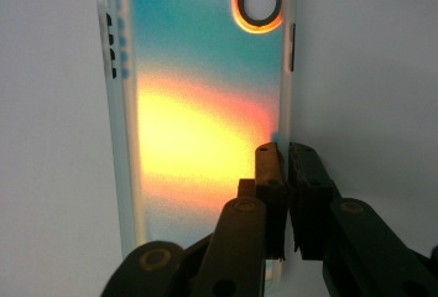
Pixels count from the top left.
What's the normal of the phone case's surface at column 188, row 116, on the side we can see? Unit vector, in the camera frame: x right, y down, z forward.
(-0.27, 0.24, -0.93)
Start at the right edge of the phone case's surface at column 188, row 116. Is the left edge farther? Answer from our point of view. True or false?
true
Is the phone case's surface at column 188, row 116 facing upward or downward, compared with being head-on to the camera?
downward
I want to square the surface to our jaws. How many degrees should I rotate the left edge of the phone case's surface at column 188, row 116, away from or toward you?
turn it 8° toward me
